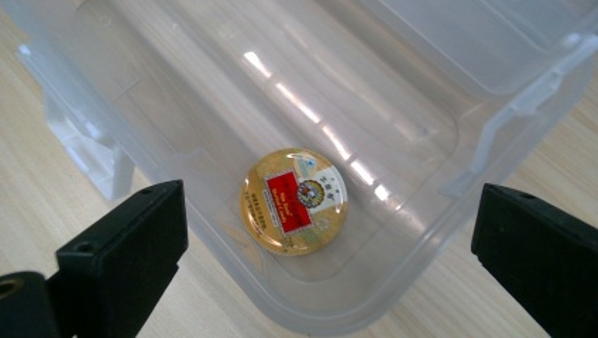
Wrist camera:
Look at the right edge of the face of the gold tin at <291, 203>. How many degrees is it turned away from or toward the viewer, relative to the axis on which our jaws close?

0 deg

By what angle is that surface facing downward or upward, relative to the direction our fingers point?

up by 29 deg

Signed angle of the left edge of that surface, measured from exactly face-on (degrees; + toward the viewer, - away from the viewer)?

-1

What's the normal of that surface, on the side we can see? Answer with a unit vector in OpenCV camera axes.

(0.01, -0.20, -0.98)

